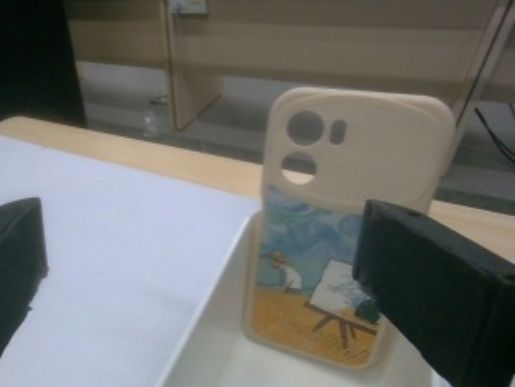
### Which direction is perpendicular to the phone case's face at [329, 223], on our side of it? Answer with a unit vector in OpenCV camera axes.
[-0.24, 0.37, -0.90]

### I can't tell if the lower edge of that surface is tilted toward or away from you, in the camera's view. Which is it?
away

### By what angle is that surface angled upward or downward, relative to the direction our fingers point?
6 degrees down

